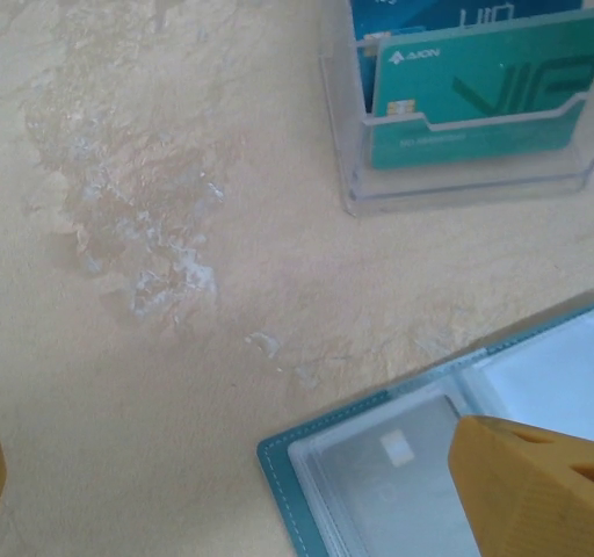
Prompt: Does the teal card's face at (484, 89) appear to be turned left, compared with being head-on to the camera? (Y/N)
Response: N

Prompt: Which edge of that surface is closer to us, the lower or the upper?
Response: upper

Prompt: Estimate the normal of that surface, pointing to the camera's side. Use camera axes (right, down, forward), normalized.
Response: (0.11, 0.67, -0.73)

